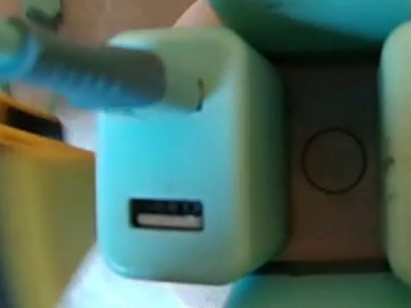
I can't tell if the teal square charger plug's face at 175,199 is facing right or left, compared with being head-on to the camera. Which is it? Left
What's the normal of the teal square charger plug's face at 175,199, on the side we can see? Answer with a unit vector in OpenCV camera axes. x=-0.28, y=0.01, z=-0.96
